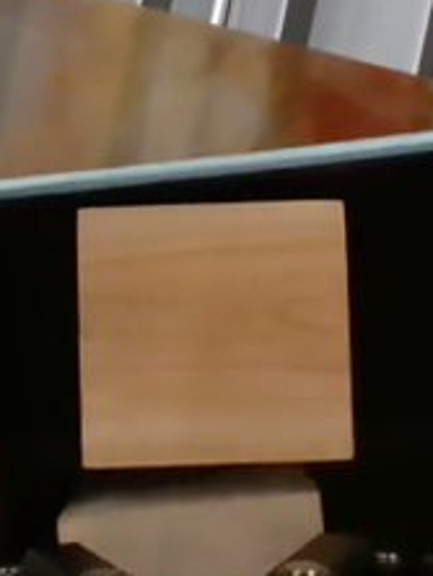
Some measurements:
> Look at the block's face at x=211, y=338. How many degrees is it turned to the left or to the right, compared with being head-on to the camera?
left by 1 deg
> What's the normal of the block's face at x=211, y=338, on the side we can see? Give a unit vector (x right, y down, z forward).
[-0.02, -0.01, -1.00]
